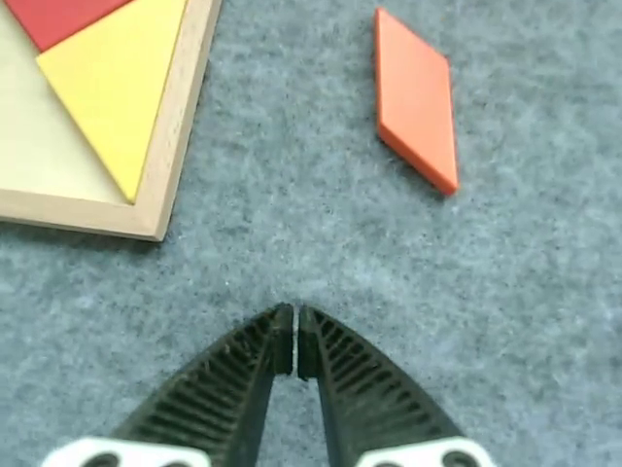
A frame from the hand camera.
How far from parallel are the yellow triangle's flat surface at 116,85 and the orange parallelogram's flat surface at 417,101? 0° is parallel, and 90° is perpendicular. 1°.
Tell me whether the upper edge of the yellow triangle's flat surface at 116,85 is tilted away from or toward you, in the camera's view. Away from me.
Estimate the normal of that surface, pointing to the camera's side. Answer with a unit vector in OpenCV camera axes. [-0.01, -0.25, -0.97]
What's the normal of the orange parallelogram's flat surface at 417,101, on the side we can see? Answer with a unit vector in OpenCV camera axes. [-0.02, -0.25, -0.97]
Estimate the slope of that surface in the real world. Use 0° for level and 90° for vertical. 2°.
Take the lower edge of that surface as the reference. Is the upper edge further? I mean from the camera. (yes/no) Yes.
